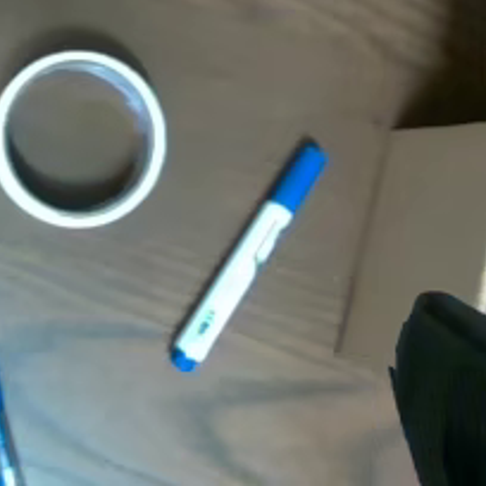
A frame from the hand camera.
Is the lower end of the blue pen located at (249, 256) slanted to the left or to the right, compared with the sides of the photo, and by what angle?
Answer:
To the left by 33°.
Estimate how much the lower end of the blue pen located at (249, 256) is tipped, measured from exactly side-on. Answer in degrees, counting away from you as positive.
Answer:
-7
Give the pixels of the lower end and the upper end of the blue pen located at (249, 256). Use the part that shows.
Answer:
(177, 367) and (319, 146)
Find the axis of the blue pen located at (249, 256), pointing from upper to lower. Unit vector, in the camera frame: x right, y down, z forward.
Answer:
(-0.55, 0.83, -0.13)
